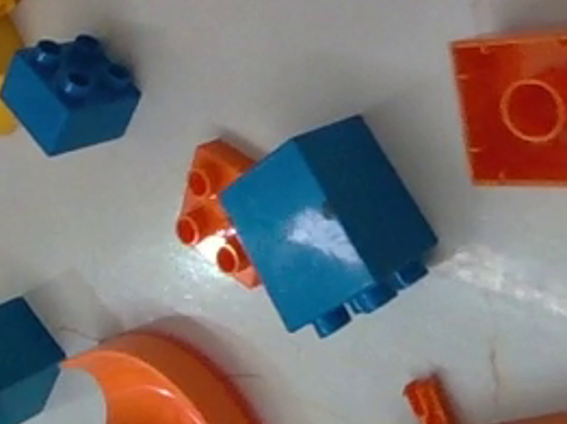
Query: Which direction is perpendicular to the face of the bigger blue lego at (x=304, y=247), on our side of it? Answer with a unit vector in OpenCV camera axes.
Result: (-0.59, 0.26, -0.76)
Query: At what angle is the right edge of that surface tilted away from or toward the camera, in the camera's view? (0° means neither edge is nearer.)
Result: 37 deg toward the camera
